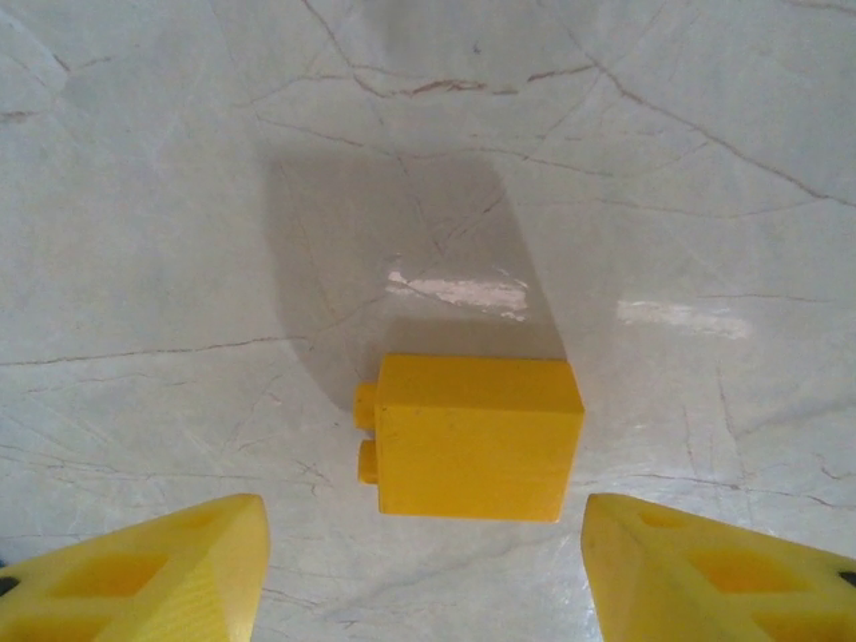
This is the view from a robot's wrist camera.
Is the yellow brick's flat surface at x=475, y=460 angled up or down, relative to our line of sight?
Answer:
down
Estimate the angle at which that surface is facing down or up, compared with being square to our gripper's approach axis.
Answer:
4 degrees down
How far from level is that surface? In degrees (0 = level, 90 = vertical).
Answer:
2 degrees
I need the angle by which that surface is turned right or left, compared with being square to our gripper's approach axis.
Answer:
3 degrees left
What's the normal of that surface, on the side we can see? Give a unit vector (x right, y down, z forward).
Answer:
x=-0.04, y=0.50, z=-0.87
